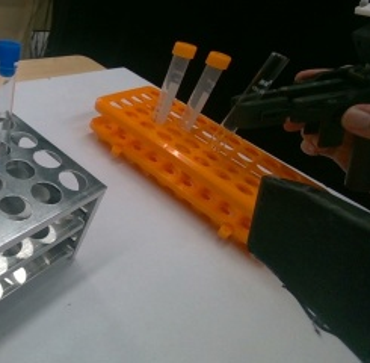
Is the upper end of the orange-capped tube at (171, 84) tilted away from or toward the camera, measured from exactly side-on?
toward
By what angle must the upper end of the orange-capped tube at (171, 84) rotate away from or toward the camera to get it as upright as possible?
turn it 6 degrees toward the camera
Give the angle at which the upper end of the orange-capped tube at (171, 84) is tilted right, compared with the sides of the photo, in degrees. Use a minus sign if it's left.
20
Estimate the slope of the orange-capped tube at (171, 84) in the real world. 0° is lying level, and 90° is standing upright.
81 degrees
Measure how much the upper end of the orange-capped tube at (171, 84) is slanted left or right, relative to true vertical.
7 degrees left
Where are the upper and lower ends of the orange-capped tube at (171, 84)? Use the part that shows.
(186, 43) and (157, 121)
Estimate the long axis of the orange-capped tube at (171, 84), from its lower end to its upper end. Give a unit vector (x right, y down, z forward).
[0.36, -0.84, -0.41]
